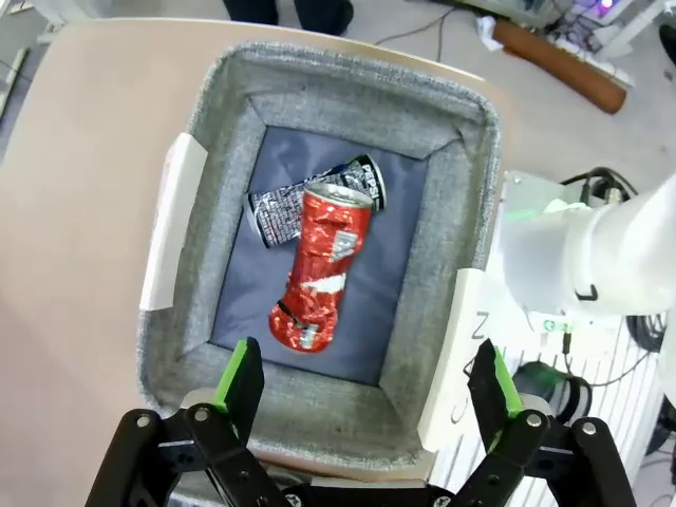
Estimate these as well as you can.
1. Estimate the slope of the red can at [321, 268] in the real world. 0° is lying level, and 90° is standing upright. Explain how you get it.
Ends: upper [346, 187]; lower [296, 349]
Axis, lower to upper (right, down, forward): (0.29, -0.91, -0.30)
Up: (0.00, -0.08, -1.00)
Result: 21°
